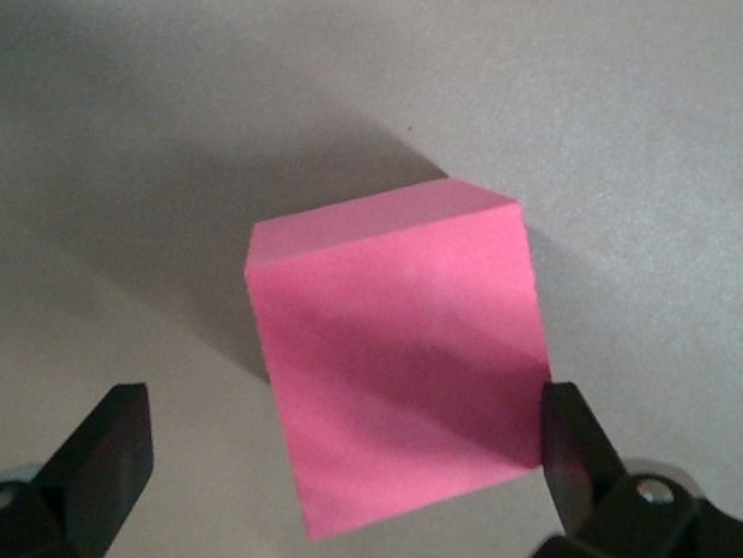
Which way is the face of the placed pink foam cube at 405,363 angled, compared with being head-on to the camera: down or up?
down
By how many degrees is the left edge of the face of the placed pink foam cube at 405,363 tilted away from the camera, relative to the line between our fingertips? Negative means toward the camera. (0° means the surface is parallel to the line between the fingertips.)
-3
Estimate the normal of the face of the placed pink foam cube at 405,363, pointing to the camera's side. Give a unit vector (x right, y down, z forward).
[0.04, 0.24, -0.97]
